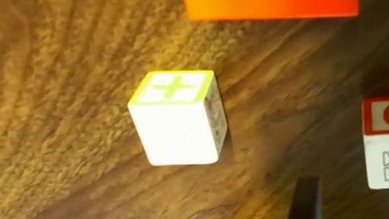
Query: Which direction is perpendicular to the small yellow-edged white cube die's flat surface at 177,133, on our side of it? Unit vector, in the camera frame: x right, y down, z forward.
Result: (-0.20, 0.54, -0.82)
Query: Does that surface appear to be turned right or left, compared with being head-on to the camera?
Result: left
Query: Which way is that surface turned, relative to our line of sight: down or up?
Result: down
